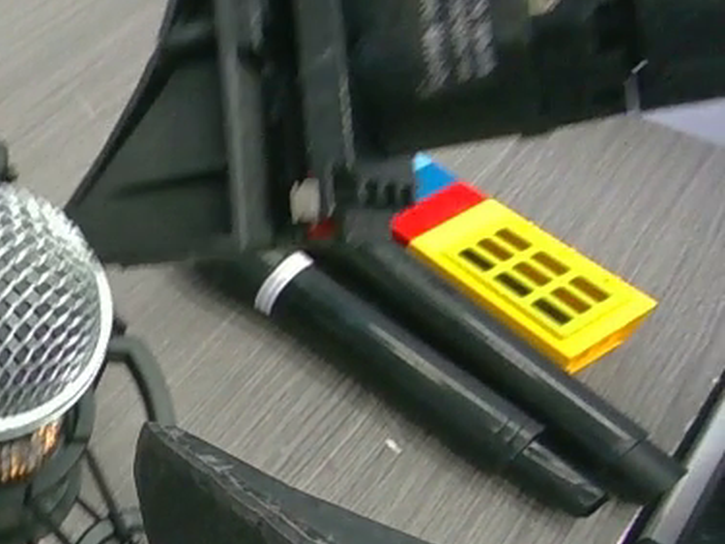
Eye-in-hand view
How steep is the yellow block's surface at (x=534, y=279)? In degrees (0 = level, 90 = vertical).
1°
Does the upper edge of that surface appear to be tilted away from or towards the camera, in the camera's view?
away
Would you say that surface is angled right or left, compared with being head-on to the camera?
right
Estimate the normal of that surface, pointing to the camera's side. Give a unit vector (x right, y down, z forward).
x=0.29, y=-0.67, z=-0.68
